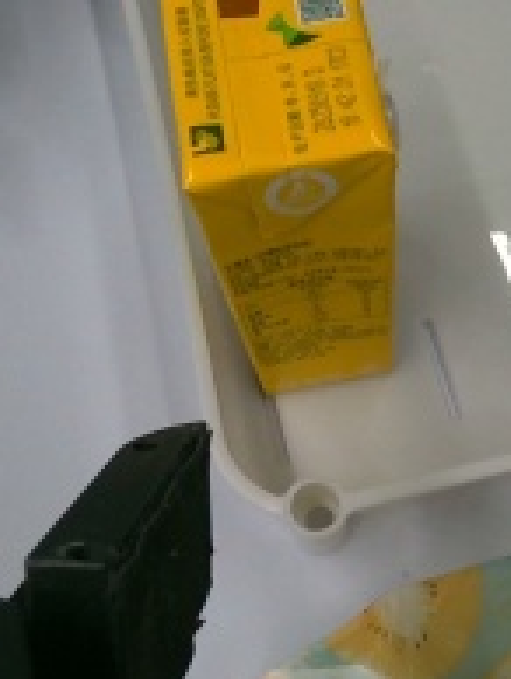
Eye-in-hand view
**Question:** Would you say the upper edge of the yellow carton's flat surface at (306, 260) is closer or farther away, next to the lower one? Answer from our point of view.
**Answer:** Closer.

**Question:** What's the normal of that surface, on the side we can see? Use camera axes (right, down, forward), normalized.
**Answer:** [0.14, 0.87, -0.47]

